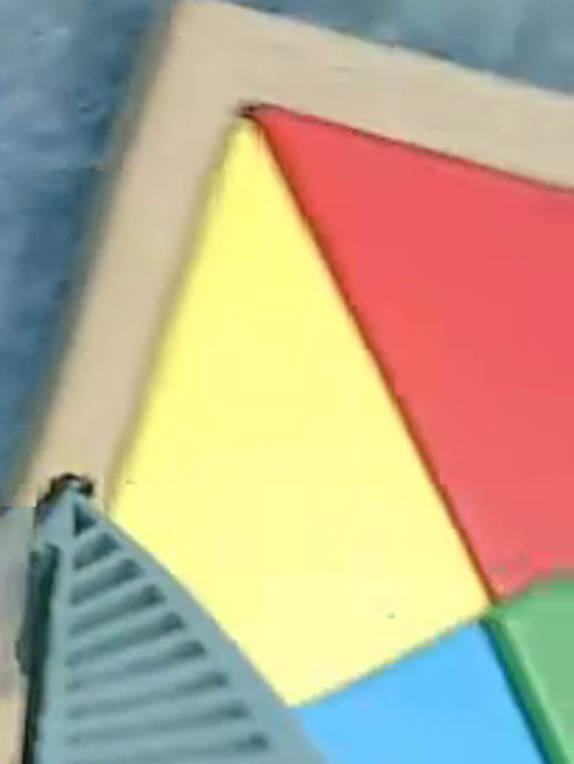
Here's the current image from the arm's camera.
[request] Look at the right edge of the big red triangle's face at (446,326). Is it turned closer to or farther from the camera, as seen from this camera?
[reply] farther
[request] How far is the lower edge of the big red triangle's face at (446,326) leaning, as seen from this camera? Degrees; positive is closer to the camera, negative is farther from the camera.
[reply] -12
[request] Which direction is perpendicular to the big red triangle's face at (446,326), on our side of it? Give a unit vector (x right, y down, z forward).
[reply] x=0.45, y=0.22, z=-0.86
